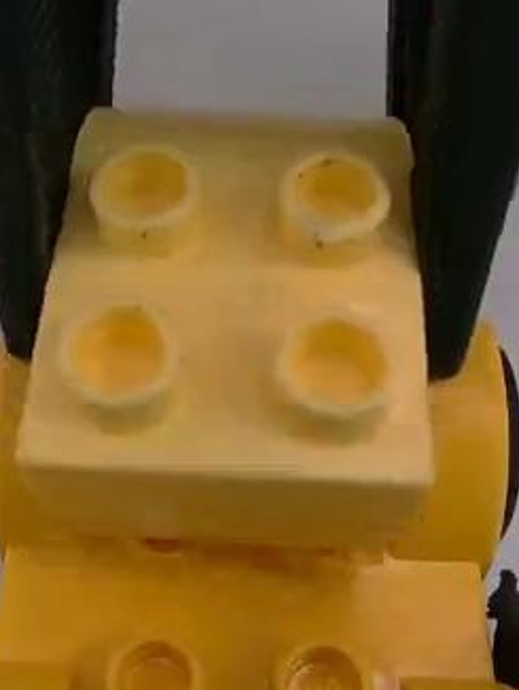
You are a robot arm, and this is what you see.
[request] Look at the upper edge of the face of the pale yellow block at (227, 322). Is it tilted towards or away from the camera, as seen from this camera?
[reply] away
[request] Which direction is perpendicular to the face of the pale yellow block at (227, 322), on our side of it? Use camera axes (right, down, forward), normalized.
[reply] (0.03, -0.52, -0.85)
